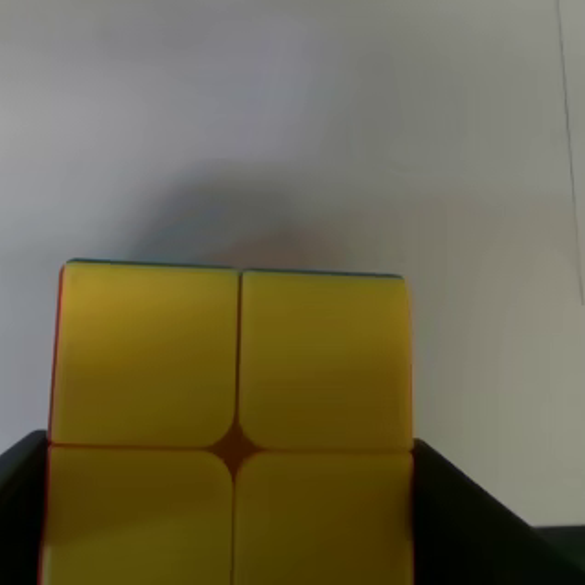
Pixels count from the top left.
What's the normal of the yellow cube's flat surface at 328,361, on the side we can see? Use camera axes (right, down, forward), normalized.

(0.20, -0.13, -0.97)

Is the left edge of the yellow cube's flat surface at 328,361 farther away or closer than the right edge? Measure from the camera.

closer

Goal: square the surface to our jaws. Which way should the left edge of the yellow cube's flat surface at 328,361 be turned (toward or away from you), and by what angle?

turn it away from me by 5°

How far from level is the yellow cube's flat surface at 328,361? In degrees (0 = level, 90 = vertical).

3°

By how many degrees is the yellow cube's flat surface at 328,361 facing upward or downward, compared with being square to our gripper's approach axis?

up by 39°

